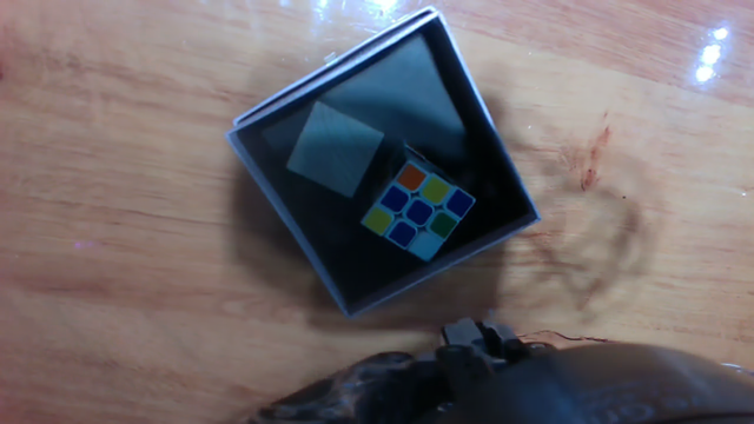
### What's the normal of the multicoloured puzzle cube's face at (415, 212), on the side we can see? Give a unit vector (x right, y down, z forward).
[0.05, 0.30, -0.95]

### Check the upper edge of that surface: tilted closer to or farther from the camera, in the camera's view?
closer

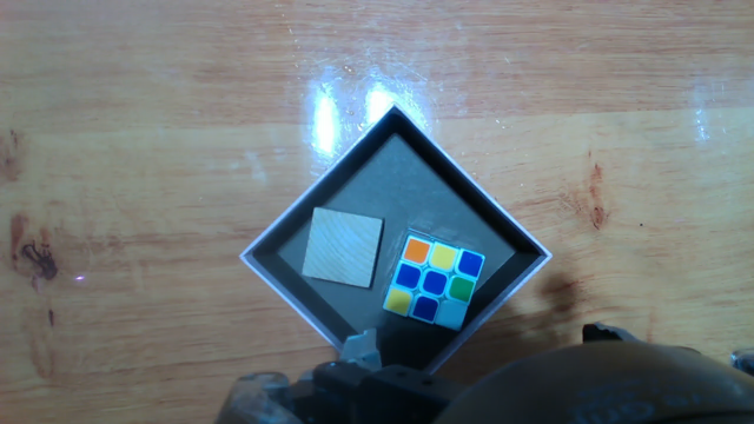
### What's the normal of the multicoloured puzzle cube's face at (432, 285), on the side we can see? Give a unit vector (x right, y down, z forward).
[-0.02, 0.02, -1.00]

